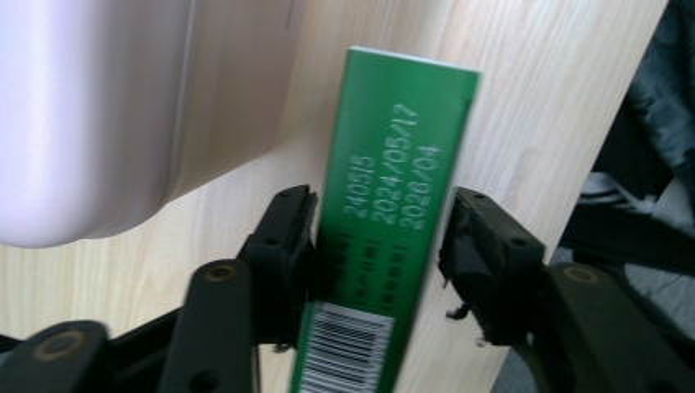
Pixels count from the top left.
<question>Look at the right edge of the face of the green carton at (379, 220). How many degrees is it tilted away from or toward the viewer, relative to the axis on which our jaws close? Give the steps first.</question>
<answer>Normal (right, down, forward): (-0.10, 0.24, -0.97)
Line between the fingertips: (1.00, 0.00, 0.00)
Result: 6 degrees toward the viewer</answer>
